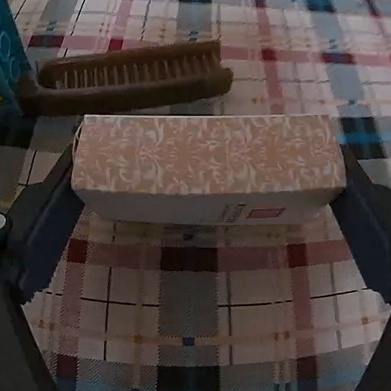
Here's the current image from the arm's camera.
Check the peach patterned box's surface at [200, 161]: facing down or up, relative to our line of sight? up
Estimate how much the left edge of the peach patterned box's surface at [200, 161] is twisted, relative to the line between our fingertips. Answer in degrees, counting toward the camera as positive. 3
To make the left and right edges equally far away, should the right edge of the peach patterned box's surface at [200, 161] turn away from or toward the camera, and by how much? turn it toward the camera by 3 deg
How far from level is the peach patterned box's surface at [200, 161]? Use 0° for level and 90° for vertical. 4 deg
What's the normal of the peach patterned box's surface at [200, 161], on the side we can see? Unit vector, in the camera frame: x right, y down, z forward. x=0.03, y=-0.30, z=-0.95
